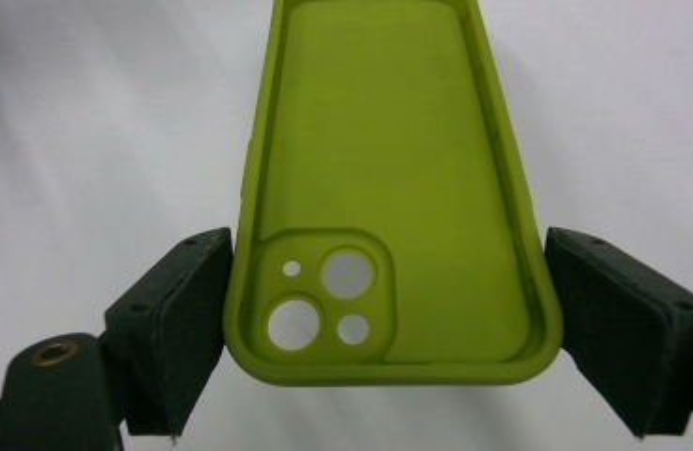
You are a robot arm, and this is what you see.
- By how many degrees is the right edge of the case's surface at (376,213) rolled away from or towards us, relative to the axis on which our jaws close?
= away from us by 1 degree
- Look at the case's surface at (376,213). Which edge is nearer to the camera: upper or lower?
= the lower edge
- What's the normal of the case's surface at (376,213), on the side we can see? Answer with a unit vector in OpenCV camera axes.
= x=0.01, y=-0.46, z=-0.89
